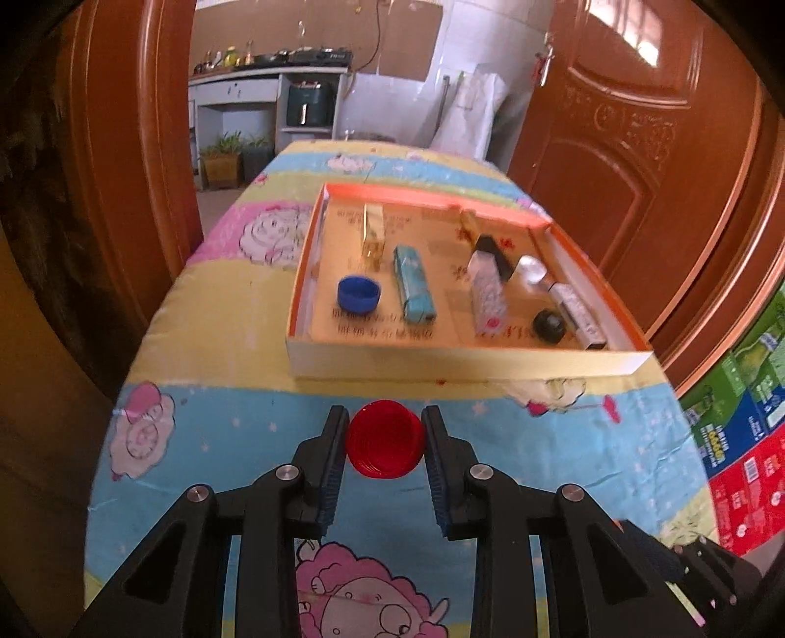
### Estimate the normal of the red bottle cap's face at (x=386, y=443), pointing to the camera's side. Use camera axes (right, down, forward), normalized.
[-0.03, -0.38, -0.92]

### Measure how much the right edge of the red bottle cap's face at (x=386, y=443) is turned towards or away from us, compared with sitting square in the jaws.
4° towards

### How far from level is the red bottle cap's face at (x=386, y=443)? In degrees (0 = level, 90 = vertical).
25°

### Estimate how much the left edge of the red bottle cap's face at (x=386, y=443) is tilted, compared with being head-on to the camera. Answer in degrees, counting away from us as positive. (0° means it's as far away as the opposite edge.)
3

